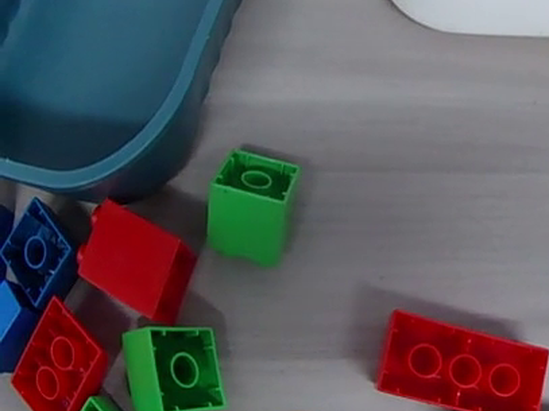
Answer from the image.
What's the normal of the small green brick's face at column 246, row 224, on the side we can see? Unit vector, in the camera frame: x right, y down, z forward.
(-0.21, 0.47, -0.86)
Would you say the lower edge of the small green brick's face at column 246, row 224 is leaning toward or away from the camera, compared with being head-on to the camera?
away from the camera
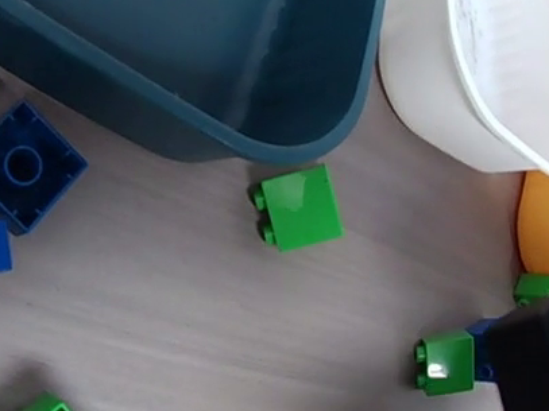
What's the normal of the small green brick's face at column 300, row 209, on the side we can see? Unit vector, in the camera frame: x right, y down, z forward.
(0.22, -0.08, -0.97)
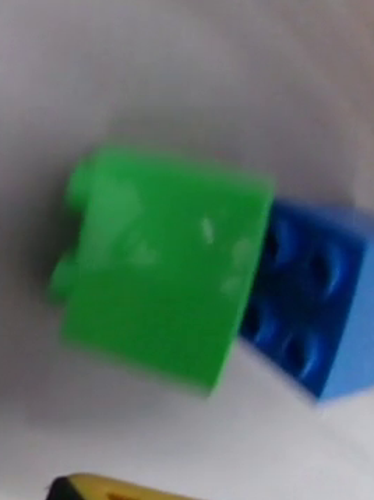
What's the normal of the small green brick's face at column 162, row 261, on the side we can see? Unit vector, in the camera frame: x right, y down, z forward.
(-0.19, 0.13, -0.97)
